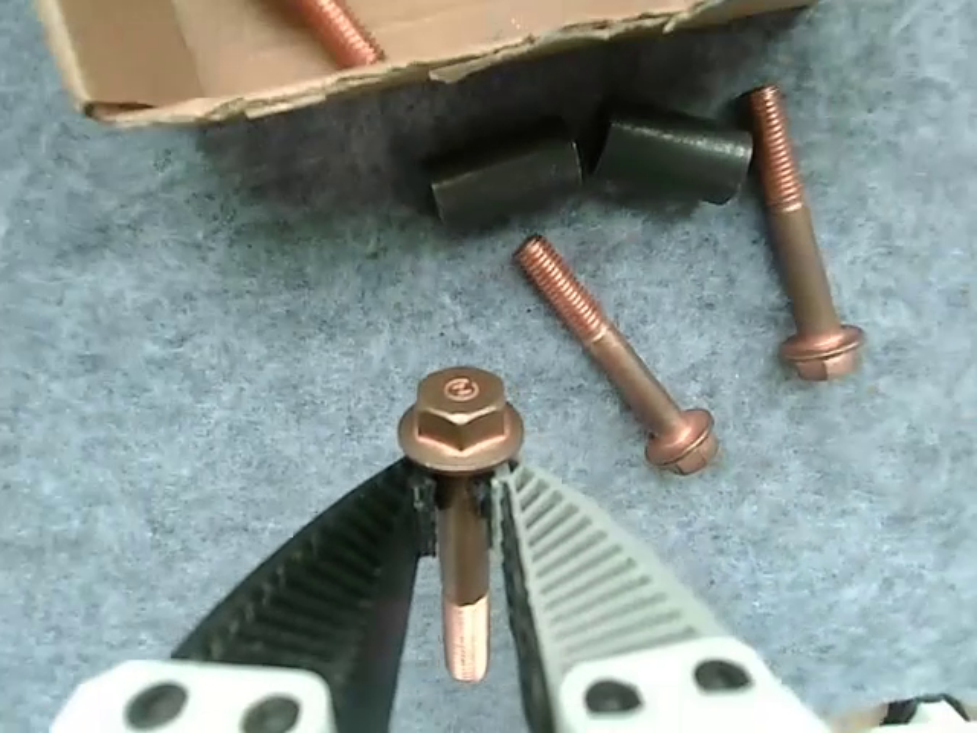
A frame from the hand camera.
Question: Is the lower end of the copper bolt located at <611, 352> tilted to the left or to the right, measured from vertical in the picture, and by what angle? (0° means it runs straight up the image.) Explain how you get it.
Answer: Ends: lower <701, 468>; upper <525, 241>
Result: 38 degrees right

